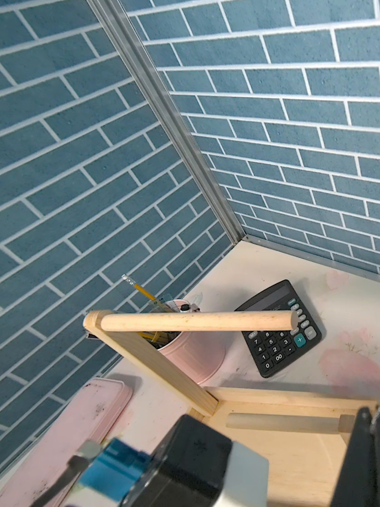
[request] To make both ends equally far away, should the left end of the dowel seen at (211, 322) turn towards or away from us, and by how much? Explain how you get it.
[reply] Ends: left (99, 323); right (297, 321)
Axis, right to left (right, down, forward): x=-0.76, y=0.04, z=0.64
Result: turn it 39 degrees towards us
